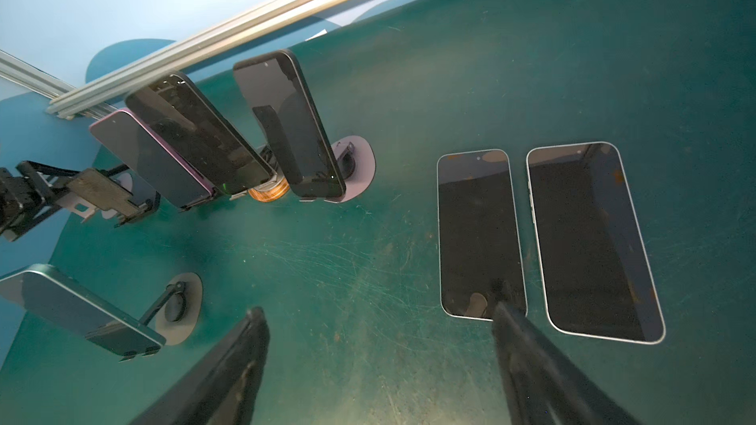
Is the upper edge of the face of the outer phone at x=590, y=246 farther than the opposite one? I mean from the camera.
Yes.
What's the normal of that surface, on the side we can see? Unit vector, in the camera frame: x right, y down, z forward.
(-0.37, -0.25, -0.90)
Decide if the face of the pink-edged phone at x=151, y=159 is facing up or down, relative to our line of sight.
Down.
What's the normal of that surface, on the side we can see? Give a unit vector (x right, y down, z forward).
(0.00, 0.73, -0.69)
